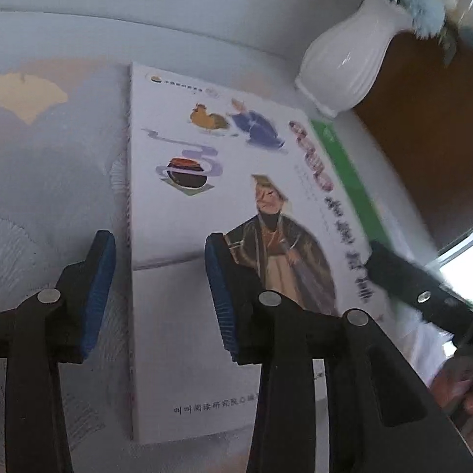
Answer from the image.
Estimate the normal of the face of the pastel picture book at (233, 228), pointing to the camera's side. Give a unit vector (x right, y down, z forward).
(0.47, -0.47, -0.75)

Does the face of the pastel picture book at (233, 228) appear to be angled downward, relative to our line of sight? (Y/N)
N

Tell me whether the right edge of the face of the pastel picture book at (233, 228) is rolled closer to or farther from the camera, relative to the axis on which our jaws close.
farther

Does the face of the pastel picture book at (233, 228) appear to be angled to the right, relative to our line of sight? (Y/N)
Y

